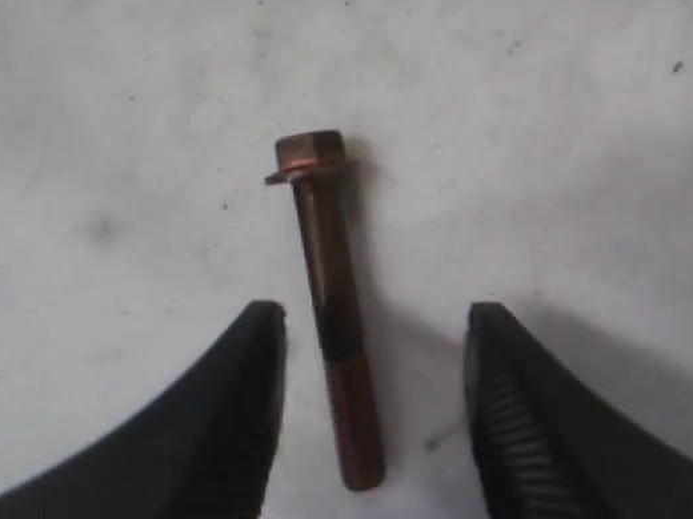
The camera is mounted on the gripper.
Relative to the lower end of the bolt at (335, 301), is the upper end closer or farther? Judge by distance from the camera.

closer

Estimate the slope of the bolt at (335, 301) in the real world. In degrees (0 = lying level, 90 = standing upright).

6 degrees

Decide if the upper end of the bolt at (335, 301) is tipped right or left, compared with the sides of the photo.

left

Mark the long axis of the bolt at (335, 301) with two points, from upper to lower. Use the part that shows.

(305, 133) and (367, 489)

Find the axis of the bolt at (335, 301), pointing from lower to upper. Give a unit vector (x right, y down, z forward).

(-0.17, -0.97, -0.14)

